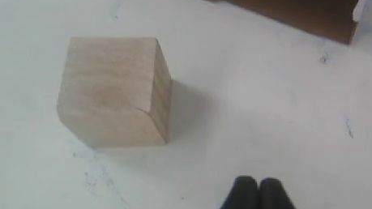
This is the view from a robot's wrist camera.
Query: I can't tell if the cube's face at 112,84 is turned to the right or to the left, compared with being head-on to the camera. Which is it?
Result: Left.
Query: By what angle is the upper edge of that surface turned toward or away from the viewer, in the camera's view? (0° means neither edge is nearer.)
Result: 31° away.
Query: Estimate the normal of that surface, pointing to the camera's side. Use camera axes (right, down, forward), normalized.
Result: (-0.11, -0.45, -0.89)
